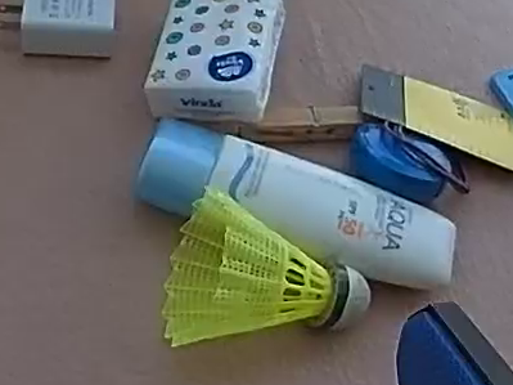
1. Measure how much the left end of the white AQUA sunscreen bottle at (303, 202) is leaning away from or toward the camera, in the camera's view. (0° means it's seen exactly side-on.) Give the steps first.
Ends: left (151, 137); right (455, 266)
Axis, right to left (right, down, forward): x=-0.92, y=-0.39, z=-0.04
Result: toward the camera by 6 deg
